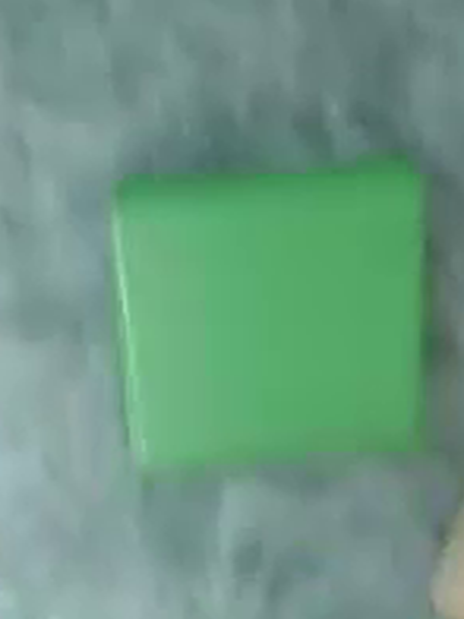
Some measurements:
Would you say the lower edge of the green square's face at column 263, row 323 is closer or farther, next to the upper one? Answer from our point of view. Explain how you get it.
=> Normal (right, down, forward): x=0.09, y=0.47, z=-0.88
Result: Farther
